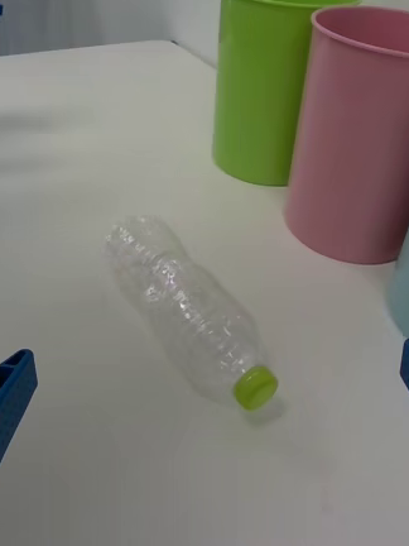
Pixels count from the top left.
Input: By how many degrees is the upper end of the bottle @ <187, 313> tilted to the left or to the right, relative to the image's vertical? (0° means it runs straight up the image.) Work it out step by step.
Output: Ends: upper <115, 226>; lower <263, 404>
Result: to the left by 40°
